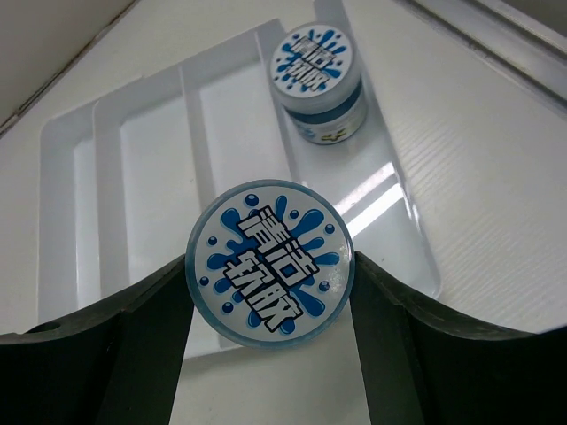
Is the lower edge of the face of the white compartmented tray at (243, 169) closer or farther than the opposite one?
Closer.
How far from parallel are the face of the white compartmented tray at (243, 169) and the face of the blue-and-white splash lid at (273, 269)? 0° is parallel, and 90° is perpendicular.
22°.
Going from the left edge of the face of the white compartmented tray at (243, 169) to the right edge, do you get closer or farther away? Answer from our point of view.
Closer.
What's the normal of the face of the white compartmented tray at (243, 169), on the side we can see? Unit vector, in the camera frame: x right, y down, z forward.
[-0.32, -0.26, -0.91]
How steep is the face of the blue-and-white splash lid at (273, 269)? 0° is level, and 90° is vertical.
22°.
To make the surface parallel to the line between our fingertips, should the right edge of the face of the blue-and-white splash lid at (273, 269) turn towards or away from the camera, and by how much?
Turn it 3° towards the camera.
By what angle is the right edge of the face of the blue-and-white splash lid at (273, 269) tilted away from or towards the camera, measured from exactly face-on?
0°.
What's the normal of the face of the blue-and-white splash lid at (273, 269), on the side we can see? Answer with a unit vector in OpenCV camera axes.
[0.03, -0.13, -0.99]
